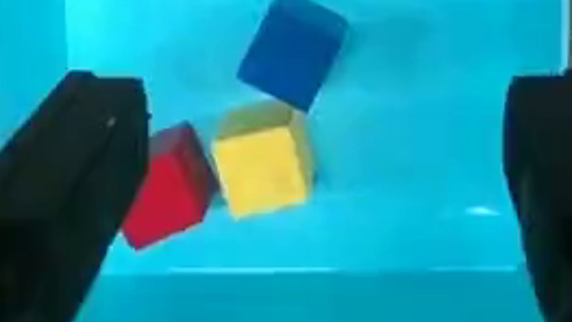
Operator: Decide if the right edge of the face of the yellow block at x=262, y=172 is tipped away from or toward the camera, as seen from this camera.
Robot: toward the camera
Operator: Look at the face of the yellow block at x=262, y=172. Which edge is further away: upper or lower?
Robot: the lower edge
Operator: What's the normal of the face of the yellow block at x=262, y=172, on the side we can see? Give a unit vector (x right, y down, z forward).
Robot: x=-0.15, y=0.45, z=-0.88
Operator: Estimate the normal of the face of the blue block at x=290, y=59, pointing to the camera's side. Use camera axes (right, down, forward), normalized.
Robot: x=-0.14, y=0.32, z=-0.94
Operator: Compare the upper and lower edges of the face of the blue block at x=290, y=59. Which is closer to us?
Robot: the upper edge
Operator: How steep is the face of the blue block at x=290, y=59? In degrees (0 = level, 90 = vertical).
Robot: 7°
